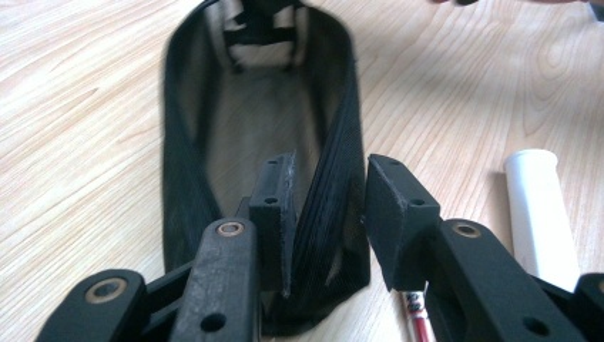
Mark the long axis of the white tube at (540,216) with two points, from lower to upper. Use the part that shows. (551,290) and (530,149)
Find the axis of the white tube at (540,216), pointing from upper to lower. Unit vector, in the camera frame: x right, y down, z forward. x=-0.24, y=0.84, z=-0.49
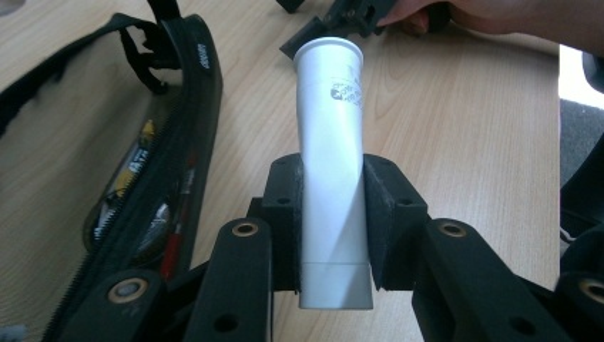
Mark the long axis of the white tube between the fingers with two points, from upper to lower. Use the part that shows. (326,37) and (339,308)
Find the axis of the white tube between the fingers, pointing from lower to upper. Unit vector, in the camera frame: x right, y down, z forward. x=-0.01, y=-0.94, z=0.34
